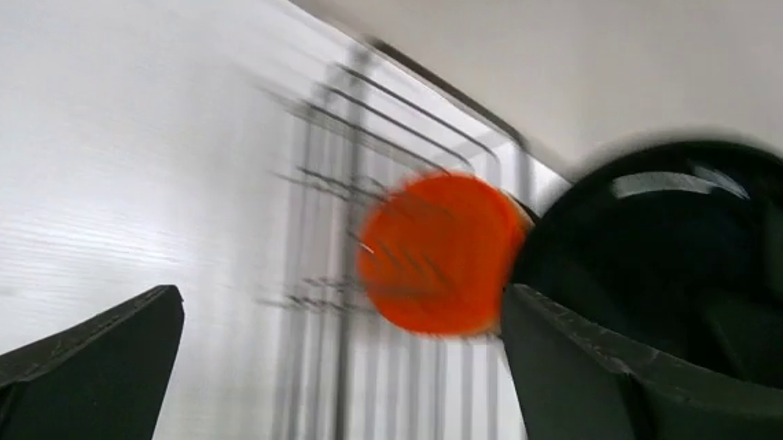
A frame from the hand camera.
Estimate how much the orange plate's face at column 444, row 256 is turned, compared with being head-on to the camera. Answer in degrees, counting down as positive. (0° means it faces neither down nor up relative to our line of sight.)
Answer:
-11
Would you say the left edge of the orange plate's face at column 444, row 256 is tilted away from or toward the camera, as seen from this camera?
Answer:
away
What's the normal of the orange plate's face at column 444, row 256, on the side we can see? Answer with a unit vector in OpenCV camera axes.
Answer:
x=-0.39, y=-0.25, z=-0.89
